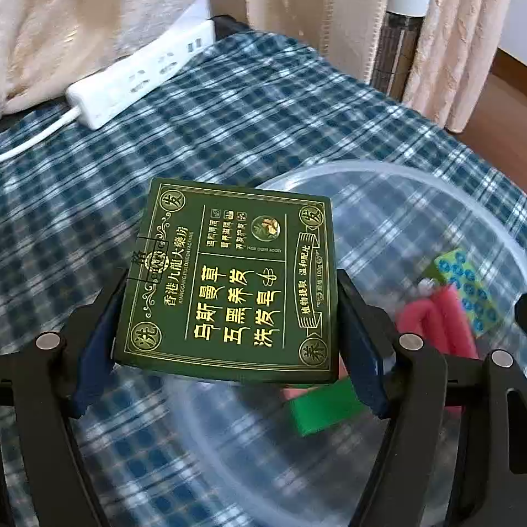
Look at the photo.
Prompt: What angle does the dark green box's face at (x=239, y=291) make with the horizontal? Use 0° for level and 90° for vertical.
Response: 9 degrees.

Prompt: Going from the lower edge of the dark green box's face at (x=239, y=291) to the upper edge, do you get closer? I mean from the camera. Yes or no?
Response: No.

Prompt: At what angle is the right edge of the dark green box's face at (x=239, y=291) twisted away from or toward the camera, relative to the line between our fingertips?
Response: Away by 3 degrees.

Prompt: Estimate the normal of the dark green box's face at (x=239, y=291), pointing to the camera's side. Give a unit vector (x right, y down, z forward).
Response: [0.16, -0.38, -0.91]

